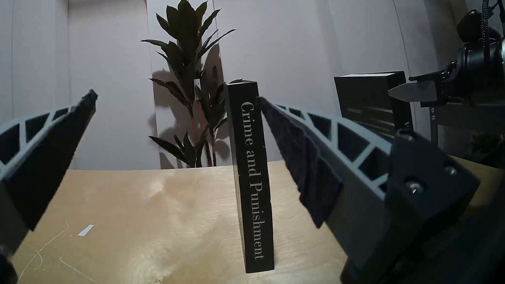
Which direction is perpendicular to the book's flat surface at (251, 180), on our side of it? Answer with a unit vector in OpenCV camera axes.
(0.17, 0.23, -0.96)

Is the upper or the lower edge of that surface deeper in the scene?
the lower edge

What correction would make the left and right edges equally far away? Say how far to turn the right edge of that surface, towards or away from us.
turn it towards us by 10°

